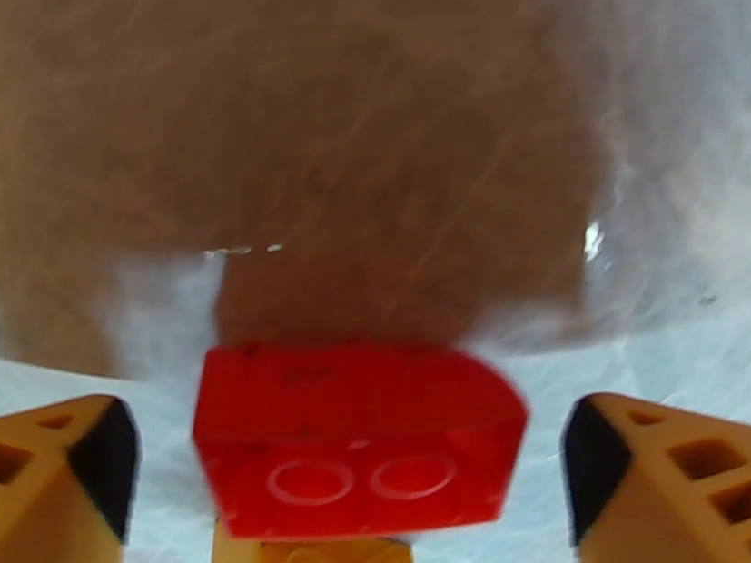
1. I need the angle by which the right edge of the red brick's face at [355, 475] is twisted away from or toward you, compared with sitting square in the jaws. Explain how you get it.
Normal (right, down, forward): [0.11, 0.51, -0.86]
Line between the fingertips: [0.99, -0.02, 0.11]
Result: 0 degrees
